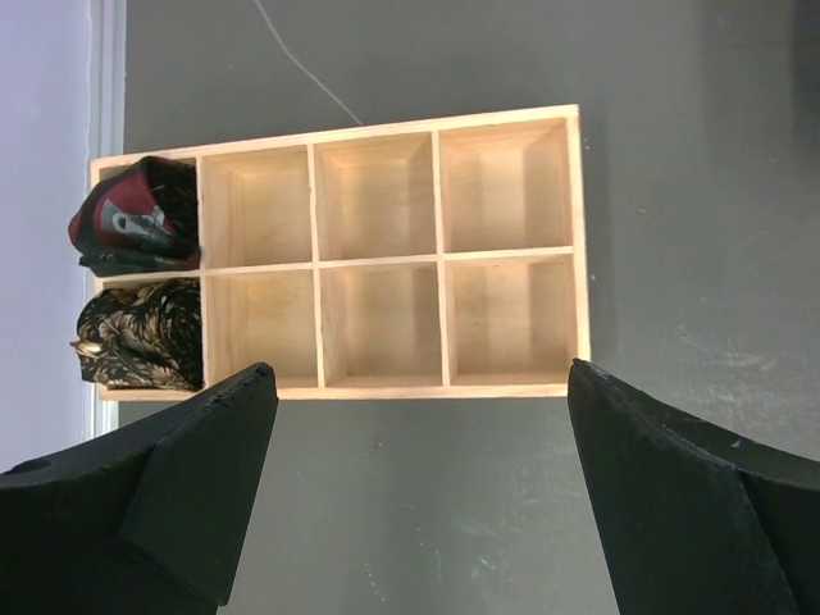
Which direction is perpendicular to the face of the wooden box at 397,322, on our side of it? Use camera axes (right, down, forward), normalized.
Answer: [-0.20, 0.00, -0.98]
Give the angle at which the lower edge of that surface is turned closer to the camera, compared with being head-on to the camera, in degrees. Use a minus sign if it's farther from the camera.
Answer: -1
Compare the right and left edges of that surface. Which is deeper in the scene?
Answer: Left
